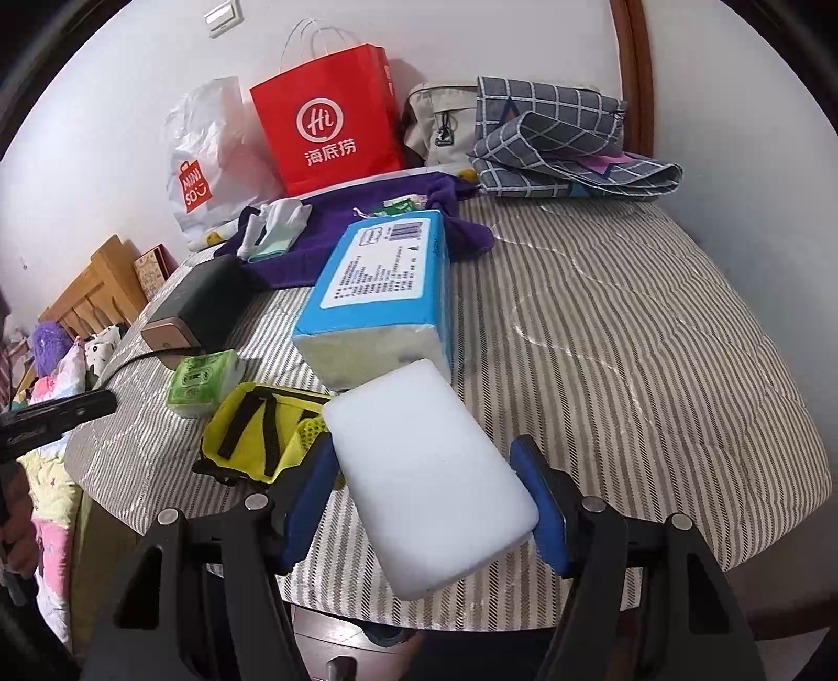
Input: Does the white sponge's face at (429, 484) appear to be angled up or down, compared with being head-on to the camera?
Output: Up.
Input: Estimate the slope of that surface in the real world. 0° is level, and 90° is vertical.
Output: 3 deg.
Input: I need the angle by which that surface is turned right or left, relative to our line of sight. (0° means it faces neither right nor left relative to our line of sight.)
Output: Left by 7 deg.
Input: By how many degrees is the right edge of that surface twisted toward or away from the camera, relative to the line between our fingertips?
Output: Toward by 7 deg.
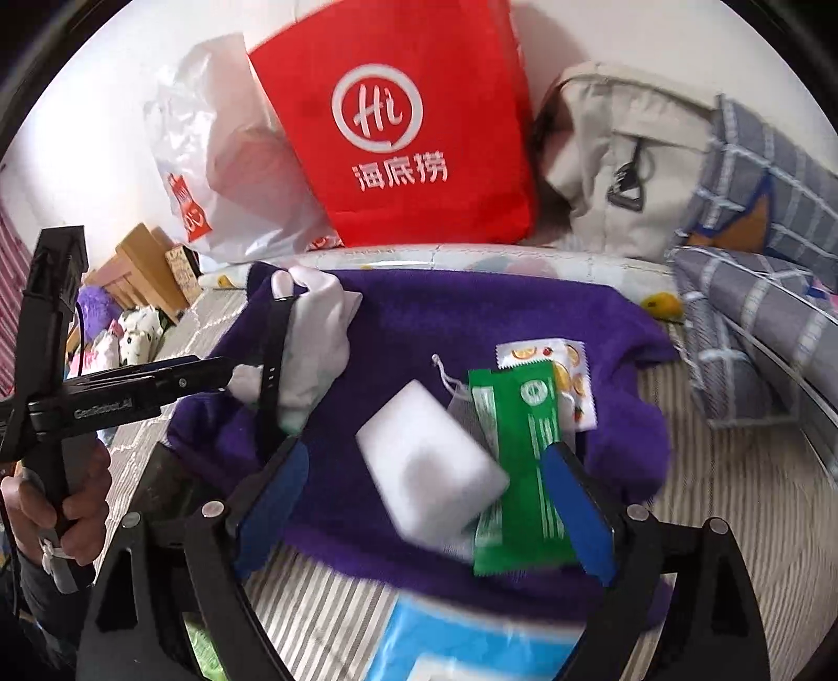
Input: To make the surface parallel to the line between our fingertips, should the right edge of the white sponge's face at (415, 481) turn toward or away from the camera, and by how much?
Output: Turn it away from the camera by 35 deg.
